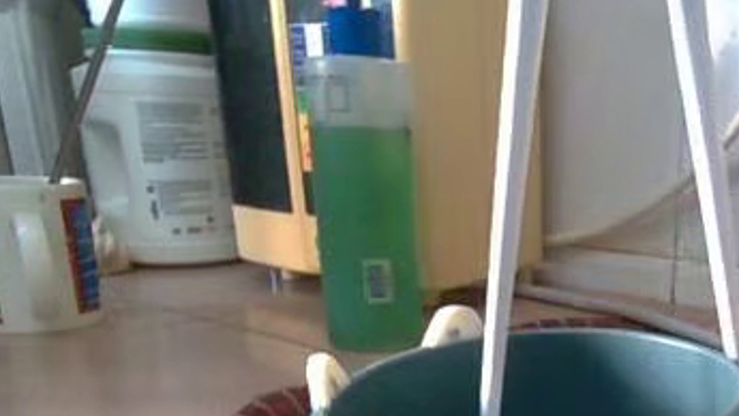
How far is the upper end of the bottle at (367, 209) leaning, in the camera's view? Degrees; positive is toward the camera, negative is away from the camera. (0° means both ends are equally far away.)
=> 5
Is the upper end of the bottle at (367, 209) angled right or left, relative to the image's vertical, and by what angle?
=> 3° left
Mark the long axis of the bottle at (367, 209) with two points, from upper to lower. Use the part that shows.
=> (359, 56) and (375, 351)
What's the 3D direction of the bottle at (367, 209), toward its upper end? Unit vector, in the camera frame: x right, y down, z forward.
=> (-0.02, -1.00, -0.08)
